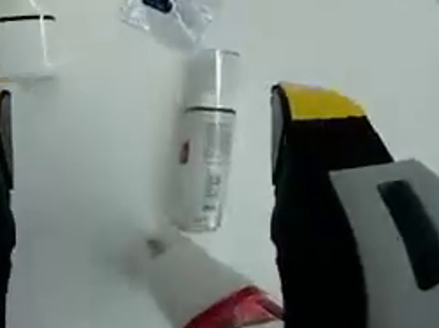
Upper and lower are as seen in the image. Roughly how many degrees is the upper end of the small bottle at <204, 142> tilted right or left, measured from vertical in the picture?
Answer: 4° right
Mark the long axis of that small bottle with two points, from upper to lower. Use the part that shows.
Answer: <210, 51> and <196, 231>
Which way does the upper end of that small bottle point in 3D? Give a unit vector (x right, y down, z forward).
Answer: [0.04, -1.00, -0.01]
